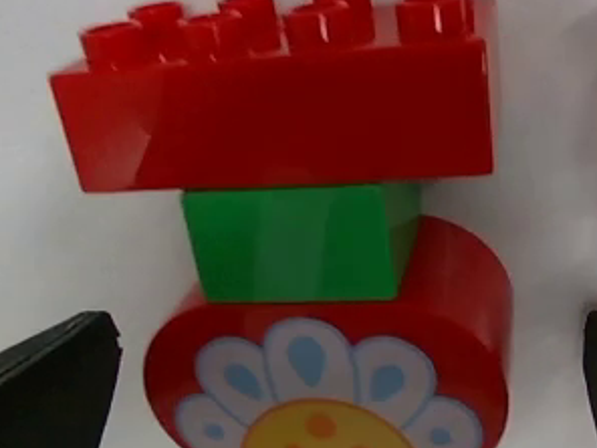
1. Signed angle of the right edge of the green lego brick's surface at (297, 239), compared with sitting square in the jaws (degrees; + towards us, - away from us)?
11
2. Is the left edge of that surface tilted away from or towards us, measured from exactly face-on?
away
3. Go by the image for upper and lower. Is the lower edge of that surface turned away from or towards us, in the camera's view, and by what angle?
away by 28 degrees
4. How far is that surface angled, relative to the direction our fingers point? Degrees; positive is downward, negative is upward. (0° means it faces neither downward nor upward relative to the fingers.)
-24
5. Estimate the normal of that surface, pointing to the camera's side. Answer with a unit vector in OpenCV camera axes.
x=-0.27, y=0.43, z=-0.86
